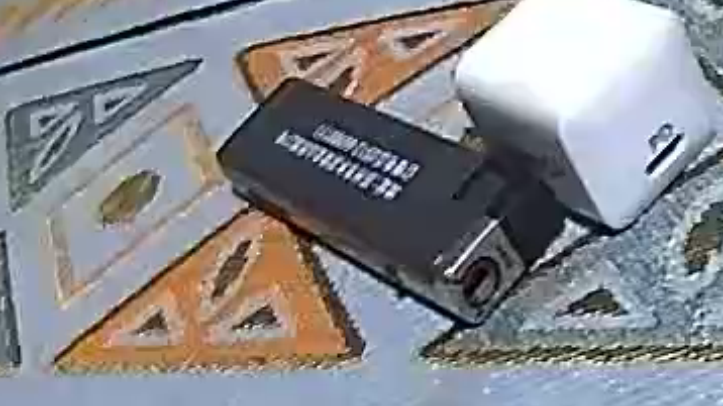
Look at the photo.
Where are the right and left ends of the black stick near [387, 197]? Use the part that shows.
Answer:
[543, 276] and [233, 116]
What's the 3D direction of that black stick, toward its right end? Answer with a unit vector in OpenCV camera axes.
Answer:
(0.55, 0.28, -0.79)
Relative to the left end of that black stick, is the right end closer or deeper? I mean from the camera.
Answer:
closer
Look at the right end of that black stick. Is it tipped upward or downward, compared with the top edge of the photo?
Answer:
downward
